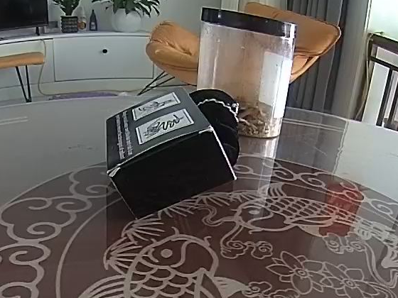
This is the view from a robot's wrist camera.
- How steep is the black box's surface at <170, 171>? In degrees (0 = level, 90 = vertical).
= 89°
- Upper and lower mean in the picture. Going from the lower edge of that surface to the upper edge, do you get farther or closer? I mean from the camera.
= closer
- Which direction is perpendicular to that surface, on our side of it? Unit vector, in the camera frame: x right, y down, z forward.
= [0.17, 0.33, -0.93]
